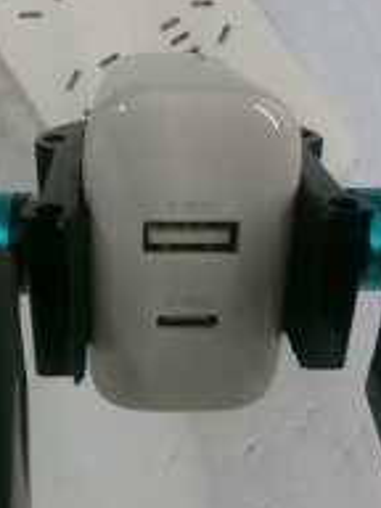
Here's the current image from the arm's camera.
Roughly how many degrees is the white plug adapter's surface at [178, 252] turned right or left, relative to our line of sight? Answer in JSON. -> {"direction": "right", "degrees": 3}
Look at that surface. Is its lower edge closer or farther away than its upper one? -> farther away
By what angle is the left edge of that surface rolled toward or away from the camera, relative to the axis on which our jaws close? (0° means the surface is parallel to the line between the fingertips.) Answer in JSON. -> {"direction": "away", "degrees": 3}
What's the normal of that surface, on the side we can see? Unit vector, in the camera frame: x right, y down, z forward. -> x=0.06, y=0.36, z=-0.93
